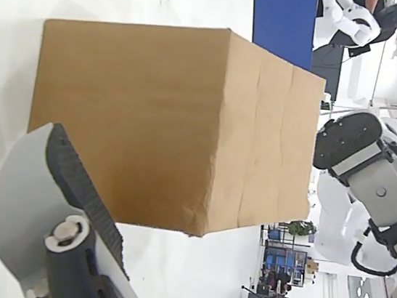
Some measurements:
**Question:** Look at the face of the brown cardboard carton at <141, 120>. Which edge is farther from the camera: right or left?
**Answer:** Left

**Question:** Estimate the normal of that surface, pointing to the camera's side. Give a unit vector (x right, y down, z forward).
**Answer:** (-0.26, 0.00, -0.97)

